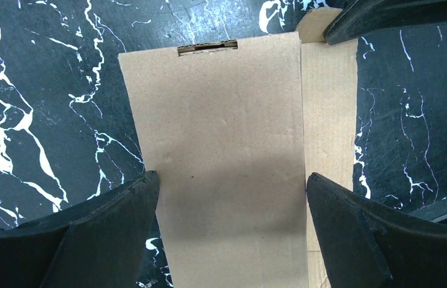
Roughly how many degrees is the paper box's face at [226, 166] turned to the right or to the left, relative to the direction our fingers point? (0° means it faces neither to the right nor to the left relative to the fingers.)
0°

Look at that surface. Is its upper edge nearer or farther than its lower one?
Nearer

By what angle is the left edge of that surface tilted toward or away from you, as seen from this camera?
Away by 2°

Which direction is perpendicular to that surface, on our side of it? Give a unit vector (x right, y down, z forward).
(-0.05, 0.30, -0.95)

